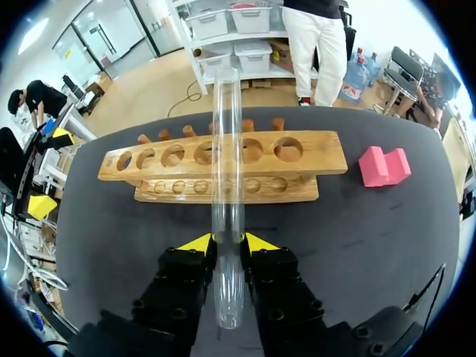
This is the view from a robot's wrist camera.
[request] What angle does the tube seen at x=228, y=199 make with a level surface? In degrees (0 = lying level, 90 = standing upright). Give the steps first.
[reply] Ends: upper x=229, y=67; lower x=229, y=329
Axis, lower to upper (right, down, forward): x=-0.01, y=-0.99, z=0.11
Up: x=-0.12, y=-0.38, z=-0.92
Result: 16 deg
